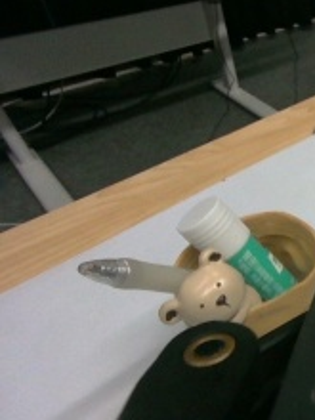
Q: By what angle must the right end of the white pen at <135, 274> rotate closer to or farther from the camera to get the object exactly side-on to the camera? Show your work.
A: Ends: right <186, 281>; left <78, 267>
Axis, left to right (right, down, forward): [0.64, 0.25, 0.72]
Result: Turn it 47 deg closer to the camera.
